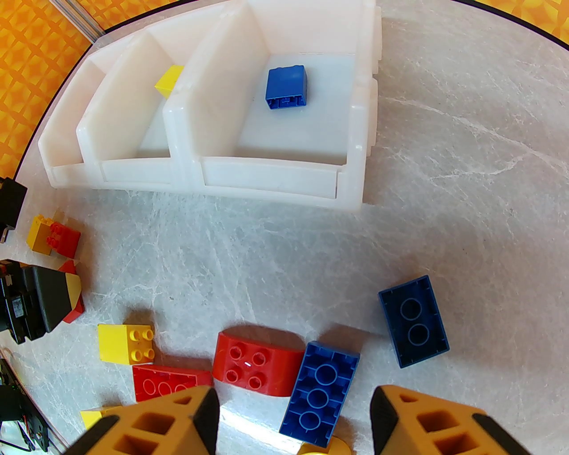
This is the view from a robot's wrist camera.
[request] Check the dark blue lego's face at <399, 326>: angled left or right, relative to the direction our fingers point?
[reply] left
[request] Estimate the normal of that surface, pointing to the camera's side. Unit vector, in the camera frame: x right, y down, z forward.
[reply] x=-0.29, y=-0.28, z=-0.91
